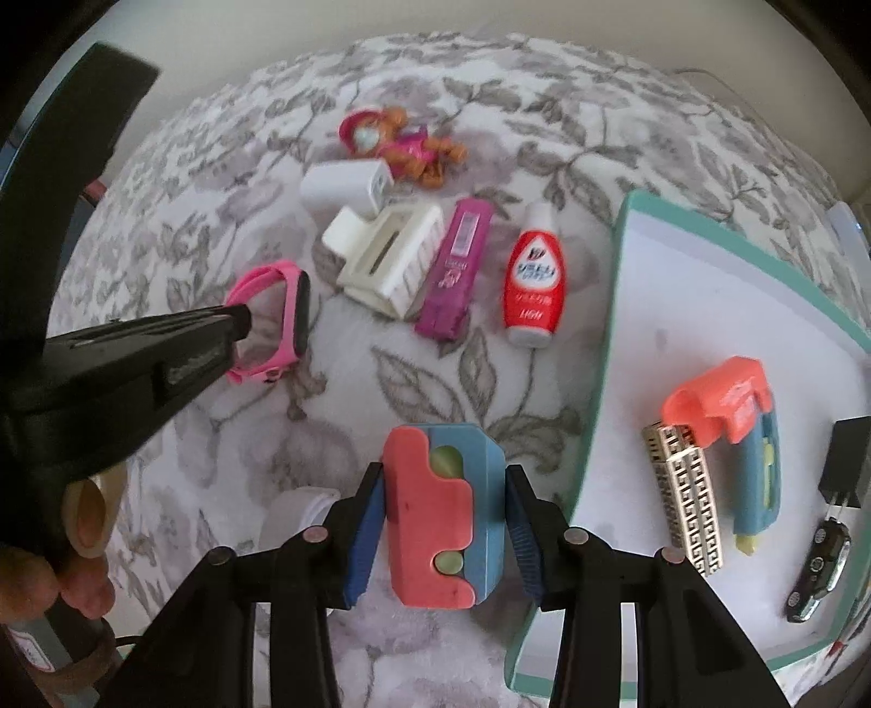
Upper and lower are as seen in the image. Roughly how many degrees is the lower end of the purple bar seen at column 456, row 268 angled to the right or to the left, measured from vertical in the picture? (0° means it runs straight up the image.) 16° left
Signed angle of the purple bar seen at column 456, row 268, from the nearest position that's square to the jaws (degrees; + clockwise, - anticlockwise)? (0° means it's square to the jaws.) 16
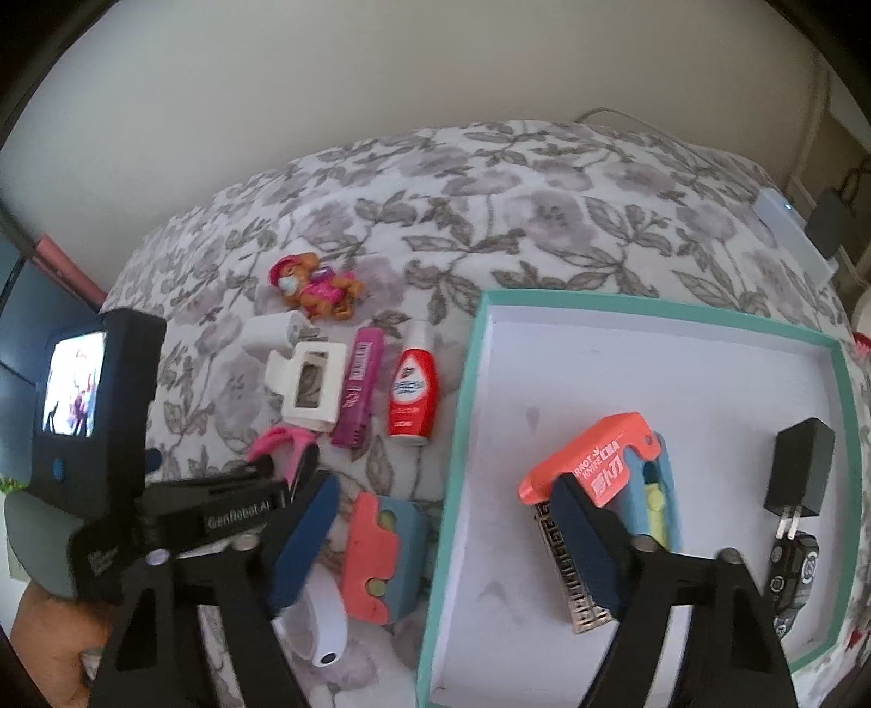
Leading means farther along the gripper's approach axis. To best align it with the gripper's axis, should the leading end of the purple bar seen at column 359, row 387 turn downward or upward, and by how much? turn it 54° down
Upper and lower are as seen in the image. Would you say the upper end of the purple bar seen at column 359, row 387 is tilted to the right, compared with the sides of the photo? yes
